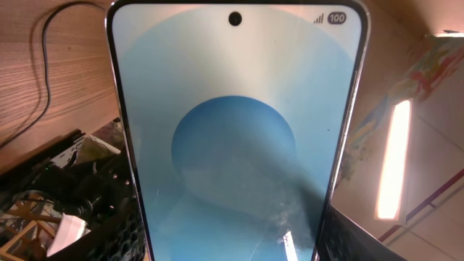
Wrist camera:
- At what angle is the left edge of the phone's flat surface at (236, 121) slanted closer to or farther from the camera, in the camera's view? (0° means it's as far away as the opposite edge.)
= 1° farther
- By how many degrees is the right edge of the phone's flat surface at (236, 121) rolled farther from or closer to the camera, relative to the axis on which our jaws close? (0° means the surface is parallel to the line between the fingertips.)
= 2° closer
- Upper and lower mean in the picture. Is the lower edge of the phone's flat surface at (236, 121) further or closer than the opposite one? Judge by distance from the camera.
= further
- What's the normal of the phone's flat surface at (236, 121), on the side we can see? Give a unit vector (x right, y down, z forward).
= [-0.03, 0.39, -0.92]
